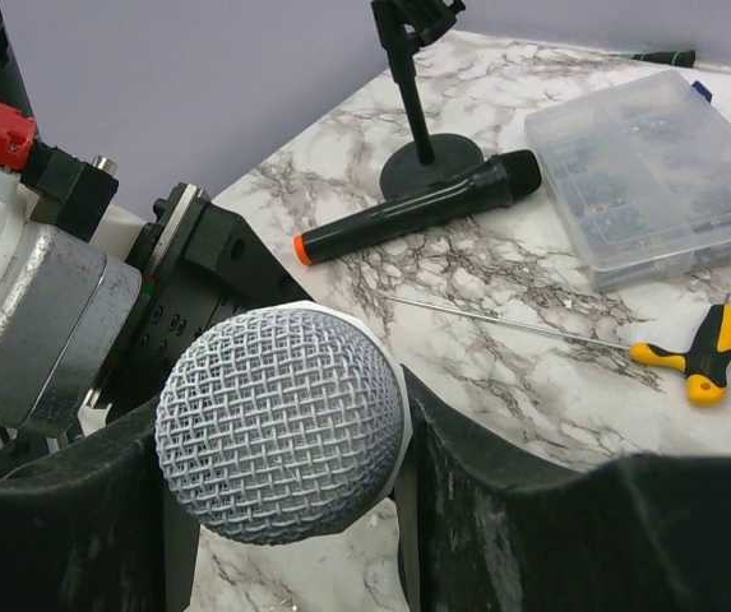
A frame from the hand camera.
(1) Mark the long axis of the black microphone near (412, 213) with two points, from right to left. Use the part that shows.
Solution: (539, 170) and (296, 252)
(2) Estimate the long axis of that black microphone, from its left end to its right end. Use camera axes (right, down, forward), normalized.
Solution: (0.94, -0.27, -0.22)
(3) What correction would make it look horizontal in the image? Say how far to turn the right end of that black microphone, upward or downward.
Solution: turn it 19 degrees down
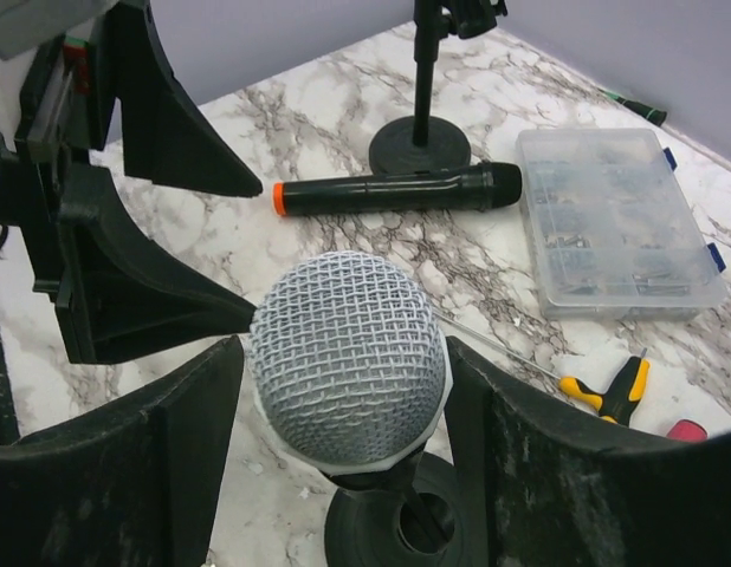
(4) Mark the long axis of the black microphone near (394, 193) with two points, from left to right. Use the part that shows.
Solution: (273, 199) and (521, 186)
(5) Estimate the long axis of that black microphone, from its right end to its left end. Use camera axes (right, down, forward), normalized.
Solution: (-1.00, 0.03, 0.09)
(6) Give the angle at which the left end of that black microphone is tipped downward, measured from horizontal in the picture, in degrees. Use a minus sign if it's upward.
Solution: 3
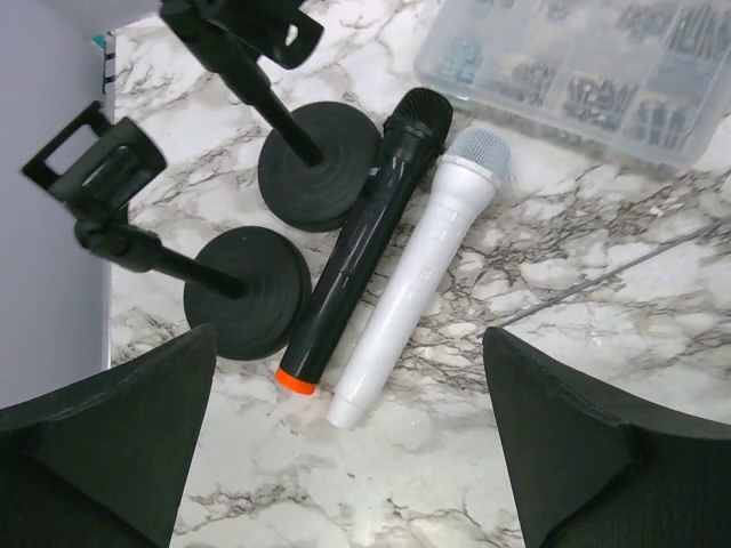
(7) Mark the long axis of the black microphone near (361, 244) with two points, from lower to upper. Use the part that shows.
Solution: (290, 389) and (436, 92)
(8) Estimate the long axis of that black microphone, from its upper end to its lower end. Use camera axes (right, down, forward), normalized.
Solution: (-0.44, 0.90, 0.03)
